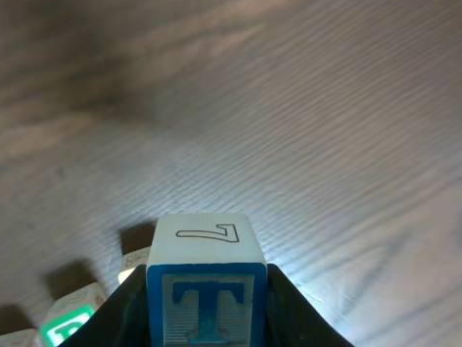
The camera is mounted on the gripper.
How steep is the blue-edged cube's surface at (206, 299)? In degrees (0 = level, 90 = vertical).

8 deg

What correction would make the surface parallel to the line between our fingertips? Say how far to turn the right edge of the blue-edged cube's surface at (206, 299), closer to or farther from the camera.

turn it closer to the camera by 2 deg

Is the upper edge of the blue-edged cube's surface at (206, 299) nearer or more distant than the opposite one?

nearer

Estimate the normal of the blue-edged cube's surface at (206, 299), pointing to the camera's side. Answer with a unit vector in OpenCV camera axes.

(0.12, 0.13, -0.98)

